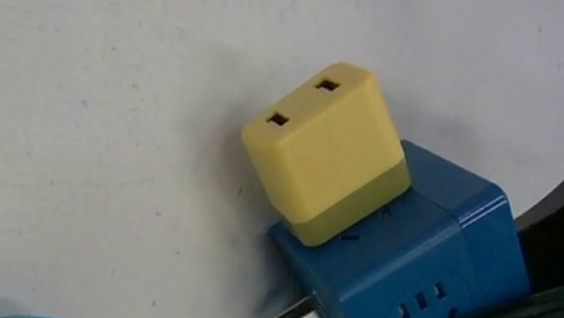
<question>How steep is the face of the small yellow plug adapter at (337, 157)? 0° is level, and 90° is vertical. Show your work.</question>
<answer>Normal (right, down, forward): x=0.40, y=0.19, z=-0.90
Up: x=0.82, y=-0.10, z=-0.57
Result: 35 degrees</answer>
